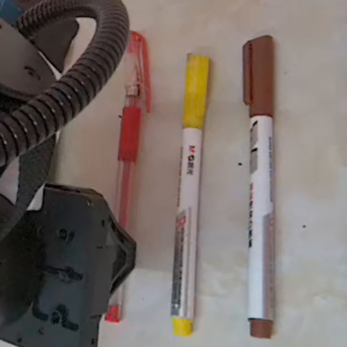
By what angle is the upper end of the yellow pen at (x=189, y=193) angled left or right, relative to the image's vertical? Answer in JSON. {"direction": "right", "degrees": 4}
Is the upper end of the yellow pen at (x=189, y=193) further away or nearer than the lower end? further away
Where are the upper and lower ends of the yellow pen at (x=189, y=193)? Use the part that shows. (x=198, y=53) and (x=179, y=335)
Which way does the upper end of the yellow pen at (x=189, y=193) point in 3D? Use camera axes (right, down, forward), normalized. (0.08, -0.97, 0.22)
